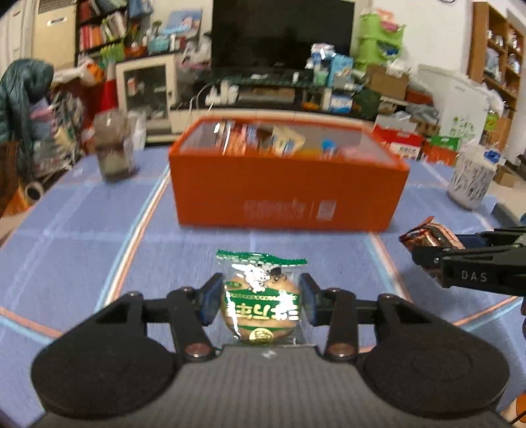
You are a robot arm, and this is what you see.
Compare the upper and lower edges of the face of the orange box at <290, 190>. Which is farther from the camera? The lower edge.
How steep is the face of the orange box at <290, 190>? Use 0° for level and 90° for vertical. 90°.
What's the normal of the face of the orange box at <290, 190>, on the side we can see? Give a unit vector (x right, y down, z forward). [0.01, 0.60, -0.80]
